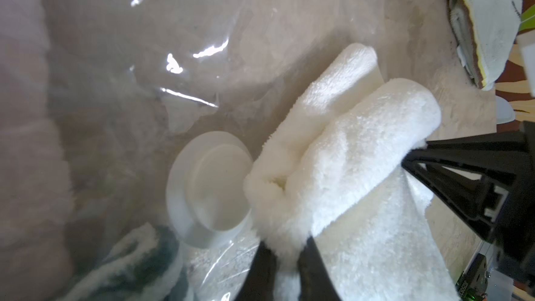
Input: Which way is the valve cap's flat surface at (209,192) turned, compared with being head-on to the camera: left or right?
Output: Right.
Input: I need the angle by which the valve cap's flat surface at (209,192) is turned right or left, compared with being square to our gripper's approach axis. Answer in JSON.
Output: {"direction": "right", "degrees": 34}
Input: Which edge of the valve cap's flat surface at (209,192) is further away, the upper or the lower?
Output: The lower edge.
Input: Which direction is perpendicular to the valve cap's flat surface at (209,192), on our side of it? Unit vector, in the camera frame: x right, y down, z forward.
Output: x=0.43, y=0.18, z=-0.88
